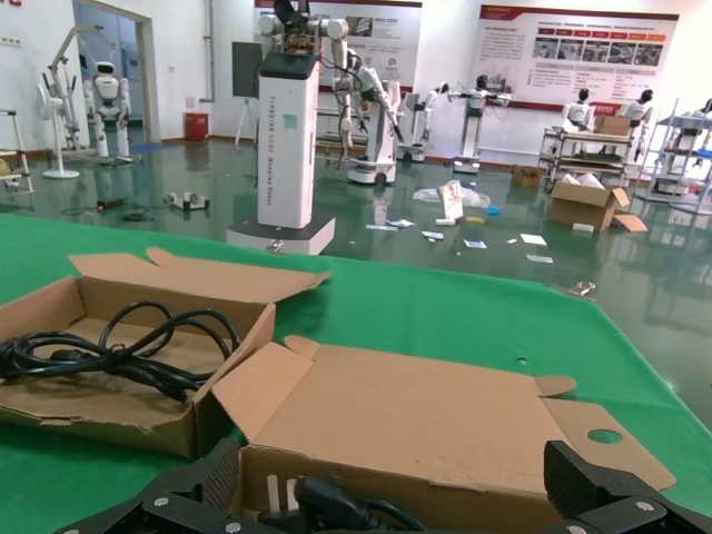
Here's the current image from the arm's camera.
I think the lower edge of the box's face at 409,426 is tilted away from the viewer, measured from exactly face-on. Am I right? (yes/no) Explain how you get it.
Normal (right, down, forward): (0.10, -0.98, -0.15)
Result: no
